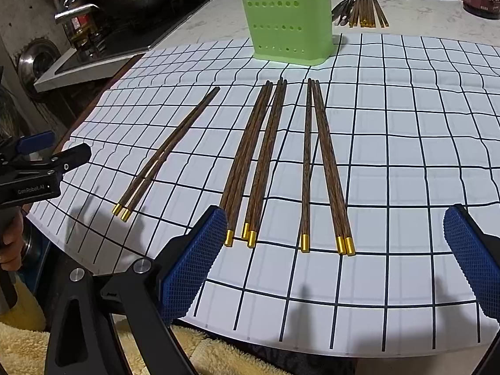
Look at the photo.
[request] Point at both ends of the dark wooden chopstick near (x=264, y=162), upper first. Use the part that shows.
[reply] (x=283, y=78) and (x=248, y=247)
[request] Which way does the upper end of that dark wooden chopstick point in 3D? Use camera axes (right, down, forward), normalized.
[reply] (0.19, -0.84, 0.51)
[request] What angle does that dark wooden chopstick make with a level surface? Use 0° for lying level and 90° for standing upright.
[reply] 1 degree
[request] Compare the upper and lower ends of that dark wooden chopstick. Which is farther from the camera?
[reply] Upper
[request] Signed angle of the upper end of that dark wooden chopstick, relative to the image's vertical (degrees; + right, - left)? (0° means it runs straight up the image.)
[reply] 12
